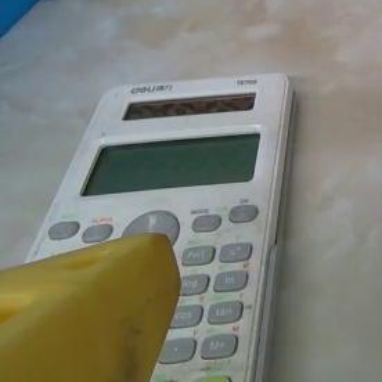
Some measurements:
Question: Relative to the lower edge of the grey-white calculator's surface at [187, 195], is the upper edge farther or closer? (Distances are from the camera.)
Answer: farther

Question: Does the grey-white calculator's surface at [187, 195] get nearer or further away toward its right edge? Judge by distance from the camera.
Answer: nearer

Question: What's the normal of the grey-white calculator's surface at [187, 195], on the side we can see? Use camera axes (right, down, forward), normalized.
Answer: [-0.32, -0.56, -0.77]

